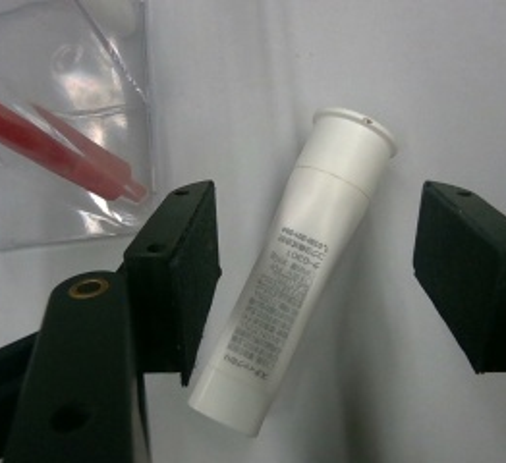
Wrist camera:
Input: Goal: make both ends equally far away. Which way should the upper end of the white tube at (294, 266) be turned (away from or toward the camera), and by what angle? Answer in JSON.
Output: {"turn": "toward", "degrees": 1}
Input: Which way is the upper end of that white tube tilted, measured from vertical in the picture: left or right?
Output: Right
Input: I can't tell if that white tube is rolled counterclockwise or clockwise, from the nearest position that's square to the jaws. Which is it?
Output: Clockwise
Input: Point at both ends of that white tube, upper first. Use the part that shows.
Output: (368, 118) and (217, 421)
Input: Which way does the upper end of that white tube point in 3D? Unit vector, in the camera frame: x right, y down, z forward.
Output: x=0.45, y=-0.89, z=0.04
